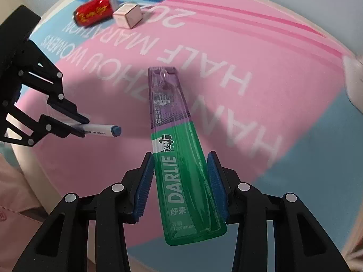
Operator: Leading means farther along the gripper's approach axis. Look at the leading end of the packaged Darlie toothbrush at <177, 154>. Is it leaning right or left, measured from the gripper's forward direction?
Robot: Left.
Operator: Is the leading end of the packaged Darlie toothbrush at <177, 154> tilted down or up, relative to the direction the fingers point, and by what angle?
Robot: Up by 28 degrees.
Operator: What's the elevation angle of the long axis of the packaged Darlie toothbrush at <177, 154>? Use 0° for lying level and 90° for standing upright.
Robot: 25 degrees.
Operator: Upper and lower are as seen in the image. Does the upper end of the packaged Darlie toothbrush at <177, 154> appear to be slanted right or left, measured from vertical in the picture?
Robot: Left.
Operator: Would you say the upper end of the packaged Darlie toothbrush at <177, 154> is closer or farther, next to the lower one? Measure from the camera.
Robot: Farther.
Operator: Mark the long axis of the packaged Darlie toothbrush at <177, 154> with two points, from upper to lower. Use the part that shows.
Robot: <161, 65> and <196, 242>
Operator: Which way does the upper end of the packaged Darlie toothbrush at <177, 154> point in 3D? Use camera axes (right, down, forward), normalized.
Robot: [-0.17, -0.76, 0.63]
